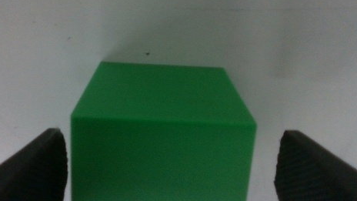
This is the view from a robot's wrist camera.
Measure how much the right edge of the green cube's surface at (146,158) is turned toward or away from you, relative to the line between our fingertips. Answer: away from me by 2°
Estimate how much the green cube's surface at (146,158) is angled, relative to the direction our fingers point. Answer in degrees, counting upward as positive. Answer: 6
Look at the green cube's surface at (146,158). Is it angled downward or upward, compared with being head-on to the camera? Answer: downward
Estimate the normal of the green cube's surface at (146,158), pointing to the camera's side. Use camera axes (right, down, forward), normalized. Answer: [0.10, 0.35, -0.93]
